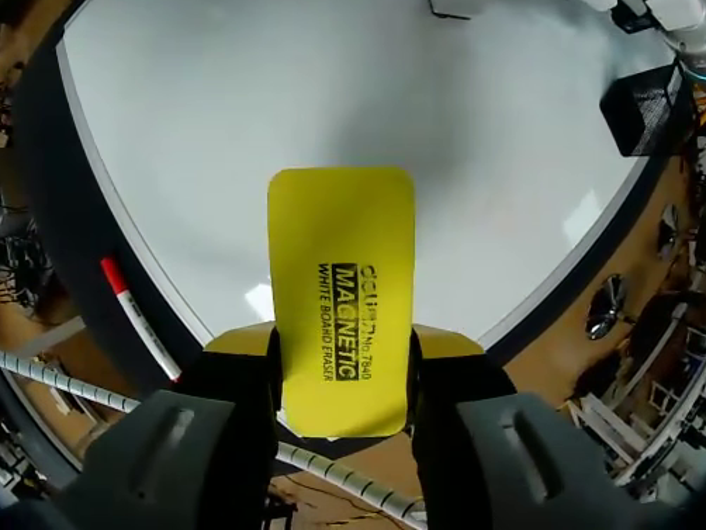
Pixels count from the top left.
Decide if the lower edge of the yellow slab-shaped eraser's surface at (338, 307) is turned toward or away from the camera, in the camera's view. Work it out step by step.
Normal (right, down, forward): [0.03, 0.14, -0.99]
Result: away

